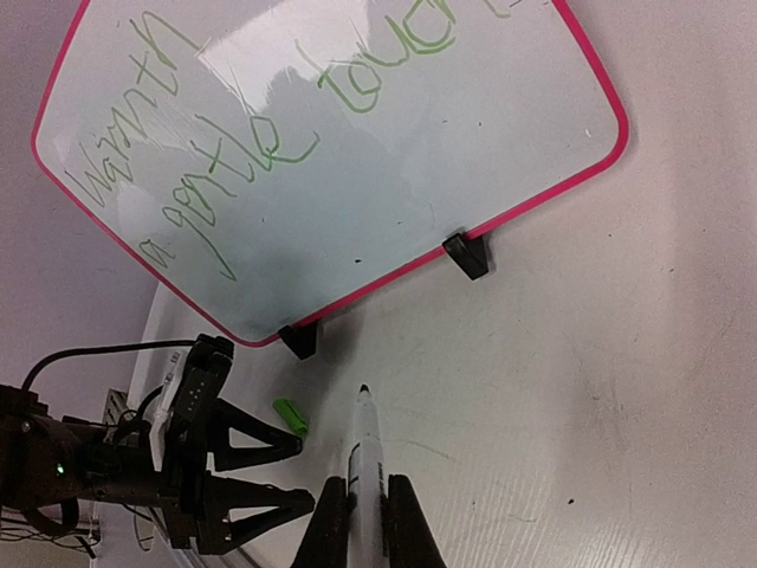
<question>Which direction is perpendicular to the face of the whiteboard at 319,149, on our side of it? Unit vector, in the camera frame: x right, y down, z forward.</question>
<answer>(-0.15, 0.70, -0.70)</answer>
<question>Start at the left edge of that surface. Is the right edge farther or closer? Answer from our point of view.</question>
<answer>closer</answer>
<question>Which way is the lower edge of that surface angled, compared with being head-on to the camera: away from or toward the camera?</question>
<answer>away</answer>
